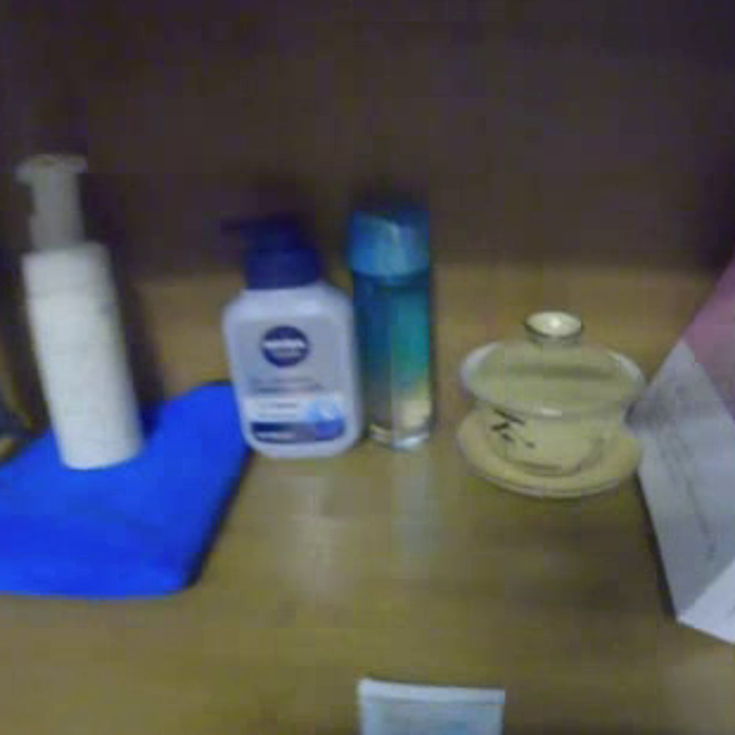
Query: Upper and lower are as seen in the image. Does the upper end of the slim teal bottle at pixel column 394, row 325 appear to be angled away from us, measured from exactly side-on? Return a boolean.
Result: False
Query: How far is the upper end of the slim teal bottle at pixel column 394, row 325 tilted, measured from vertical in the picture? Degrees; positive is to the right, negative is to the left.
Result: -4
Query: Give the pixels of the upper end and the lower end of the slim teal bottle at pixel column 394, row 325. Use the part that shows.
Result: column 385, row 202 and column 401, row 449
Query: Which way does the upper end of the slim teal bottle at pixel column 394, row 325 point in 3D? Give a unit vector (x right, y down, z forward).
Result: x=-0.06, y=-0.90, z=-0.44
